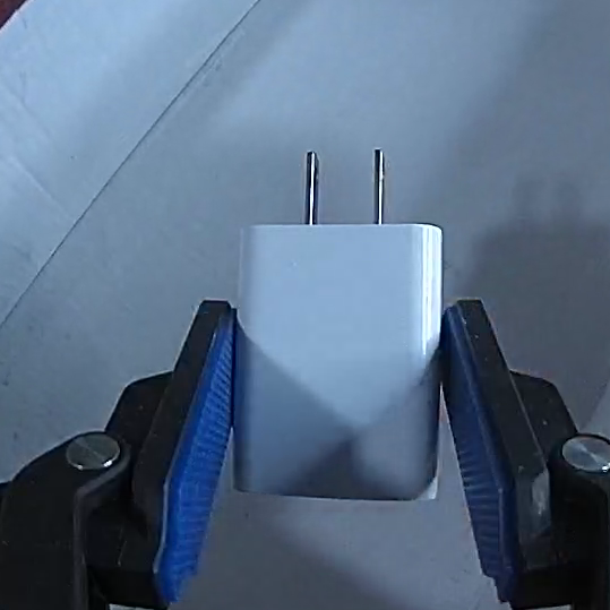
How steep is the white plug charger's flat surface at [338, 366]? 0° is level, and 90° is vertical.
11°
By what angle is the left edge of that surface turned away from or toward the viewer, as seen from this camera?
3° away
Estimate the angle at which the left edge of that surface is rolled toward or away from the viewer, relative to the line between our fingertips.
3° away
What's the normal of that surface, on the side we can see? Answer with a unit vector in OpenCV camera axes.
x=-0.10, y=-0.07, z=-0.99
